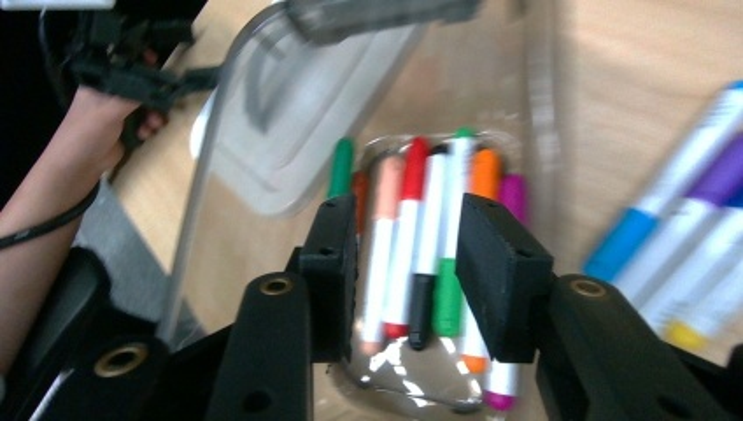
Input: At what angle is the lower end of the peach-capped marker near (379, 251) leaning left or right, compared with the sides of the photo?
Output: Left by 7 deg.
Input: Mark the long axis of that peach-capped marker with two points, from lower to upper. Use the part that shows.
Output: (367, 353) and (391, 154)
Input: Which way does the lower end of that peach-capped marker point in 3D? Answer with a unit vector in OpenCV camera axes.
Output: x=-0.13, y=0.97, z=-0.22
